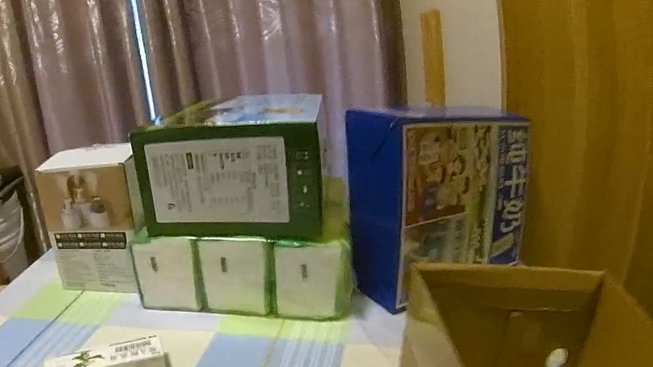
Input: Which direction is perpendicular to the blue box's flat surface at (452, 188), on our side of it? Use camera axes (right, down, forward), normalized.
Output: [0.58, 0.20, -0.79]
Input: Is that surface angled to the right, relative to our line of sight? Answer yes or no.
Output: yes
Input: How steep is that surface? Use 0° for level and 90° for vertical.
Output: 88°
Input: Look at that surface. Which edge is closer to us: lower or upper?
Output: the upper edge
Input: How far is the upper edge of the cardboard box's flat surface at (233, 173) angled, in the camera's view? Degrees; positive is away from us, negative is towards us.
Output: -15
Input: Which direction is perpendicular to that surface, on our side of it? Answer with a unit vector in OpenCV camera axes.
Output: [-0.03, 0.26, -0.96]
